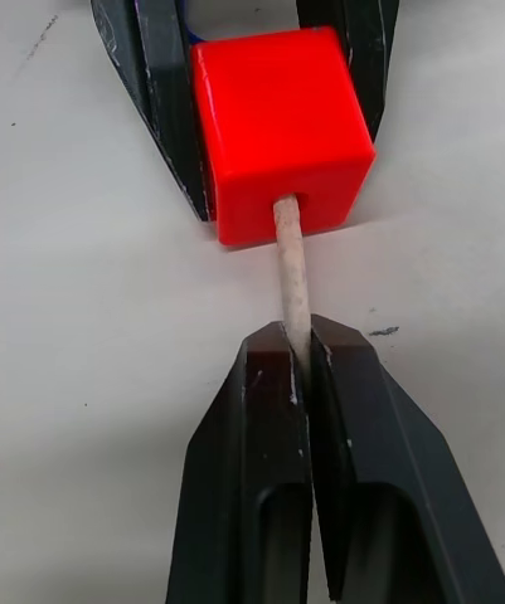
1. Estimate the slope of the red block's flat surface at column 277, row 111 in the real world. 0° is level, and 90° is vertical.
6 deg
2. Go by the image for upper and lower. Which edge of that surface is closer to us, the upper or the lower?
lower
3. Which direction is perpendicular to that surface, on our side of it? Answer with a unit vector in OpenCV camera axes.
[0.05, -0.32, -0.94]
